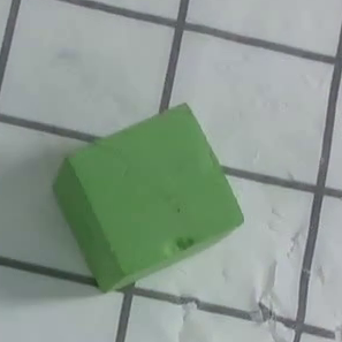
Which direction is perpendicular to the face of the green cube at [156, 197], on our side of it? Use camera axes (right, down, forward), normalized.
(0.22, -0.24, -0.95)
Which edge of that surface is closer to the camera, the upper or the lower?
the lower edge
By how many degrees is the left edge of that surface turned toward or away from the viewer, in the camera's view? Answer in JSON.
{"direction": "toward", "degrees": 12}
